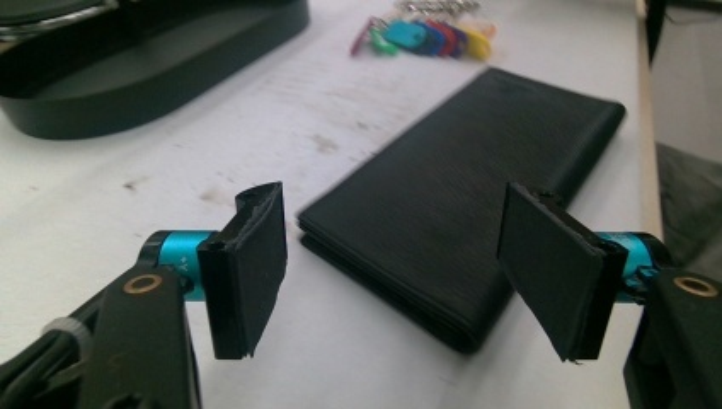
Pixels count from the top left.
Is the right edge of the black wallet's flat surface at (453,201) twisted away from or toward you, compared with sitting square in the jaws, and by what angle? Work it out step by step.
Normal (right, down, forward): (-0.05, -0.69, -0.72)
Line between the fingertips: (1.00, 0.00, 0.00)
Result: 3° toward
